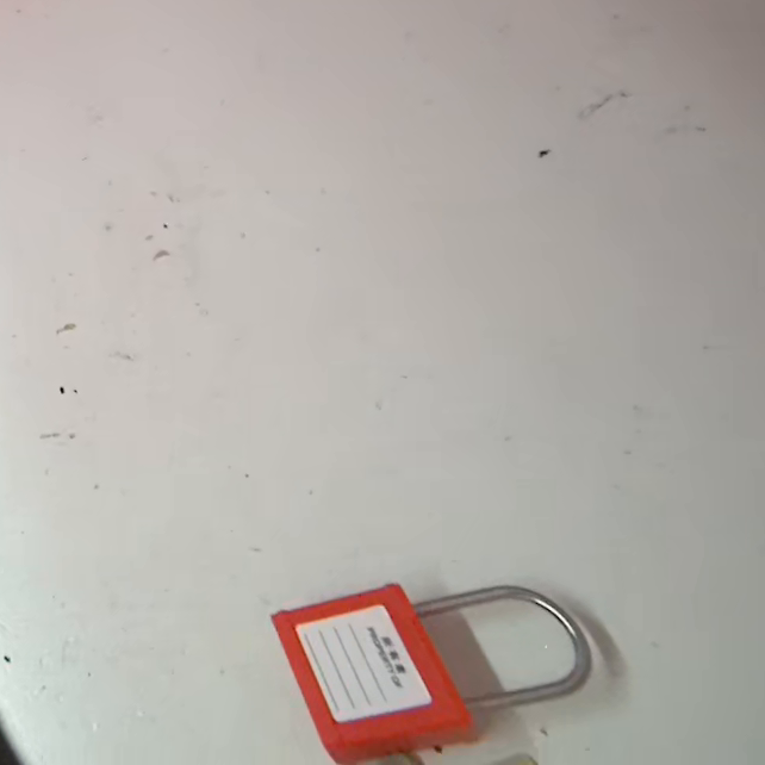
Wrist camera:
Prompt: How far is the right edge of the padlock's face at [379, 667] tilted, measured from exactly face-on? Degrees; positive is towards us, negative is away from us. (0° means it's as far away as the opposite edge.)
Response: 6

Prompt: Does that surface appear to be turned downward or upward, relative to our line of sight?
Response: Upward.

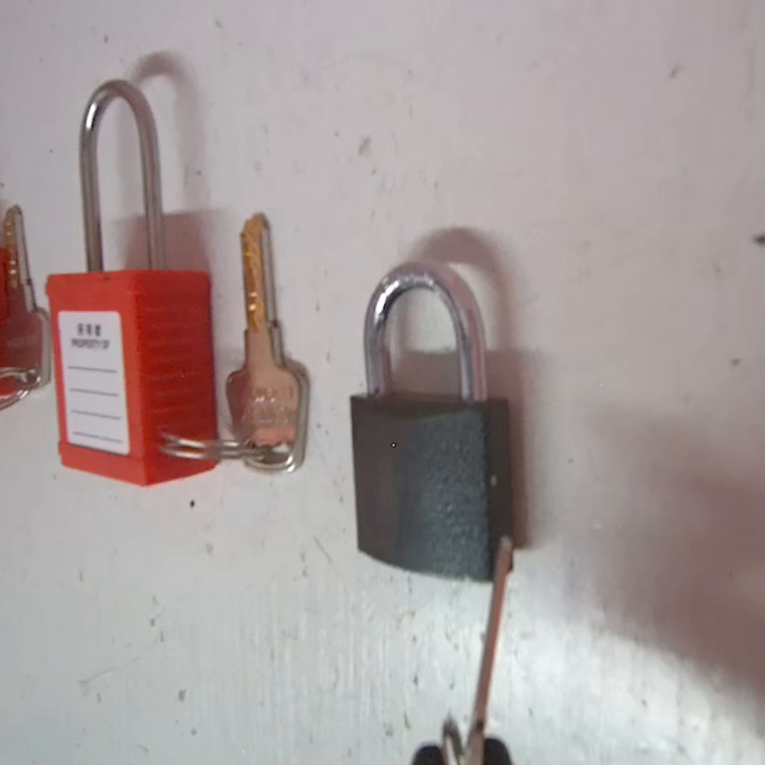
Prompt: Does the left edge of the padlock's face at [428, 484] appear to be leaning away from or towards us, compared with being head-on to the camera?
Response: Away from us.

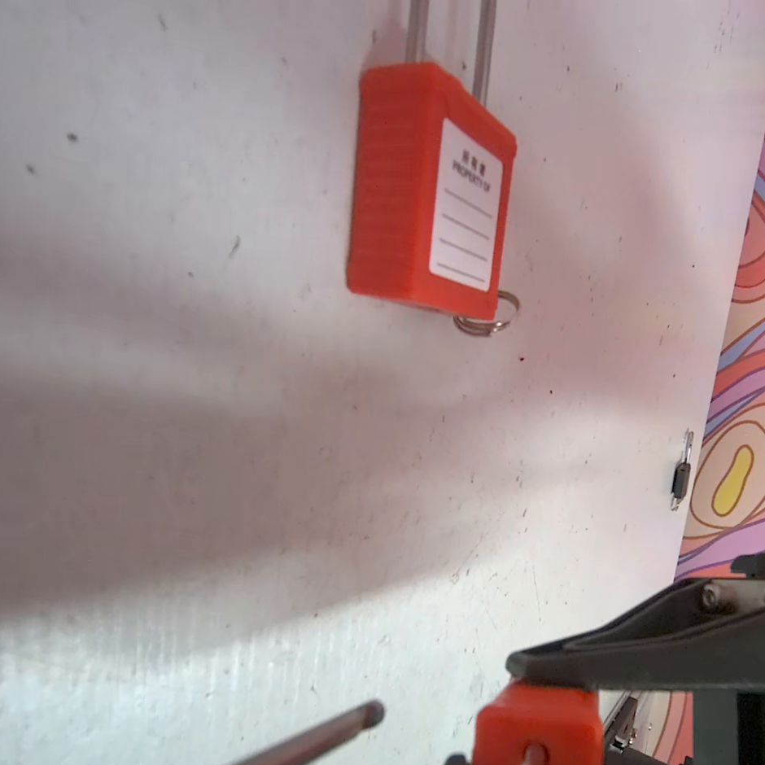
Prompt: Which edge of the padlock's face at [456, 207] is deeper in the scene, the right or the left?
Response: The right edge.

